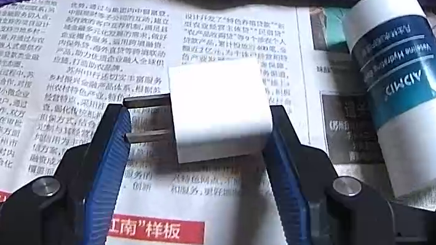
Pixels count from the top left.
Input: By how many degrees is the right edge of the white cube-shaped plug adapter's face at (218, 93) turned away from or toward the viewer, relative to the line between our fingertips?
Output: Toward by 3°.
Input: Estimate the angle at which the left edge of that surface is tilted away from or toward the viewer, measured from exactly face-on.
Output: Toward by 1°.
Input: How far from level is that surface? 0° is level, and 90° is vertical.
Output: 7°.
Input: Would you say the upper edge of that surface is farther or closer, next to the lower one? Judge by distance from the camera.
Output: Farther.
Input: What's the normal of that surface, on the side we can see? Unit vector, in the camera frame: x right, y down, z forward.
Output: (0.02, -0.32, -0.95)
